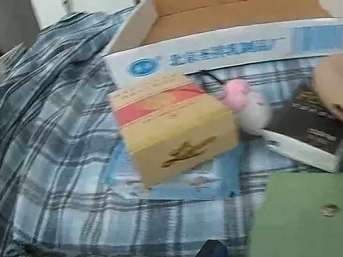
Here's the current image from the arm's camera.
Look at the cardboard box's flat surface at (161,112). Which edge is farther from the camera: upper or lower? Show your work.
Normal (right, down, forward): [-0.23, -0.83, -0.51]
Result: The upper edge

